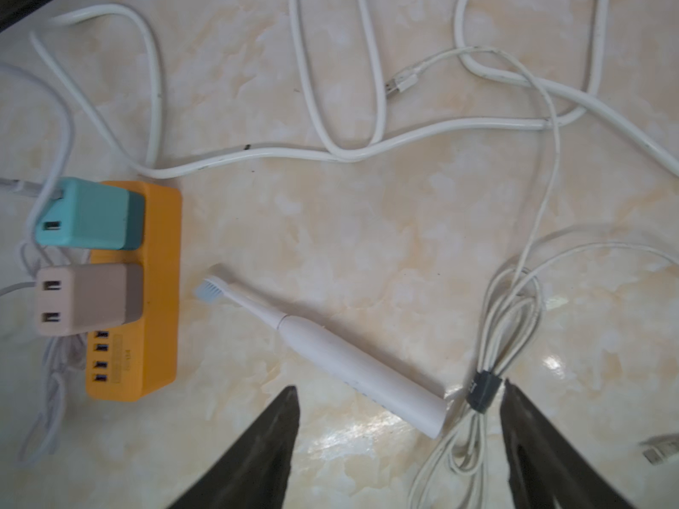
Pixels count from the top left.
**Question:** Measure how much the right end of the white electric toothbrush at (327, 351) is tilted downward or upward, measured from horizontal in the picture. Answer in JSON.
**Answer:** {"direction": "down", "degrees": 32}

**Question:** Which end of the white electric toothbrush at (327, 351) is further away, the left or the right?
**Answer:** Left

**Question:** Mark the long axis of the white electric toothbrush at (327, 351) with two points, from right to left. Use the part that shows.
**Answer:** (442, 424) and (207, 275)

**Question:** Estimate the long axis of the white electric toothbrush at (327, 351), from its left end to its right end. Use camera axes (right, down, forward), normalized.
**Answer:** (0.83, 0.44, -0.34)

